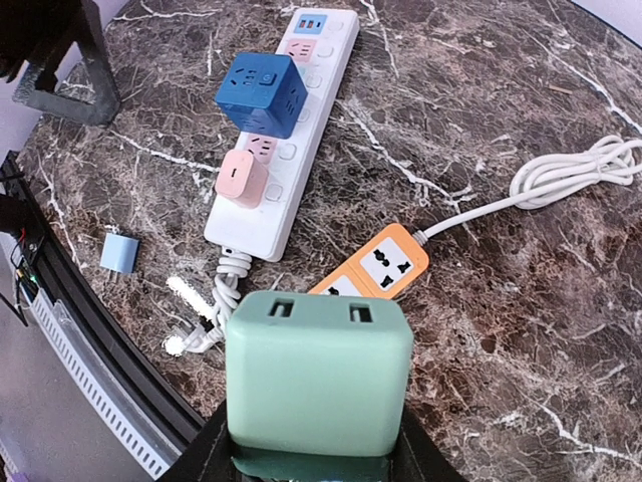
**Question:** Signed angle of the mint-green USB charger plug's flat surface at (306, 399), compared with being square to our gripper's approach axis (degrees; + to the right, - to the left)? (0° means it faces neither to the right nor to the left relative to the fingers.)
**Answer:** -6

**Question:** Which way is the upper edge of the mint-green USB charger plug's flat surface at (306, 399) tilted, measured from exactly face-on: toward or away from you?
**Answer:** Toward me.

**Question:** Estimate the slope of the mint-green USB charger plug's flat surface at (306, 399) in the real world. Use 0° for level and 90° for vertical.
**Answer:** 17 deg.

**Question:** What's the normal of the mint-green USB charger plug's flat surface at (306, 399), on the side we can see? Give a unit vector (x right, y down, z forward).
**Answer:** (-0.08, 0.08, -0.99)

